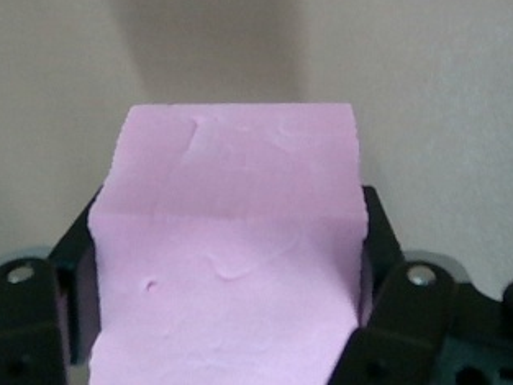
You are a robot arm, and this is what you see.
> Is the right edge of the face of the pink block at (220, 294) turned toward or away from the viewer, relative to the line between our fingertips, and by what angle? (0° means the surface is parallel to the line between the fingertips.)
Toward by 1°
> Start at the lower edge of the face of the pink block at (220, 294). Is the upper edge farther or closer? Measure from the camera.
Closer
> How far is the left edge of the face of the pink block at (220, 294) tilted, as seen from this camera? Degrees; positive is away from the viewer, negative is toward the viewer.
7
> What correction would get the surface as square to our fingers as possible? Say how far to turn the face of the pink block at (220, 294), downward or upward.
Turn it up by 4°
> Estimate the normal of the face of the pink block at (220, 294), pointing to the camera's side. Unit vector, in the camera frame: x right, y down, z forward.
[-0.06, 0.43, -0.90]
